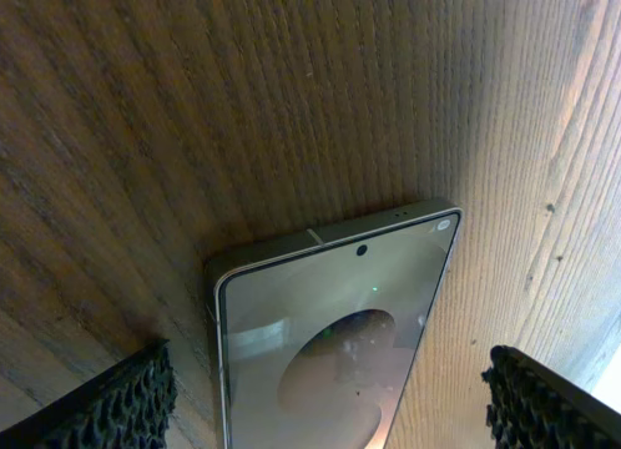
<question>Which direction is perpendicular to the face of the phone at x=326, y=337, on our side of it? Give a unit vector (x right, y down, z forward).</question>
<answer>x=0.51, y=0.49, z=-0.71</answer>
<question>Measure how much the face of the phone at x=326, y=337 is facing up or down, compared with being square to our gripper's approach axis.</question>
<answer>Down by 10 deg.</answer>
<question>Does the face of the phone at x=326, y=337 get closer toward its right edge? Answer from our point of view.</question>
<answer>No.</answer>
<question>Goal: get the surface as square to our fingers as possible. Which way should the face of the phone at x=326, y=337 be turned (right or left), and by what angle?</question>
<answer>Turn it left by 34 deg.</answer>
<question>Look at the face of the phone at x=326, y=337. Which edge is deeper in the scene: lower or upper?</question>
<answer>Lower.</answer>
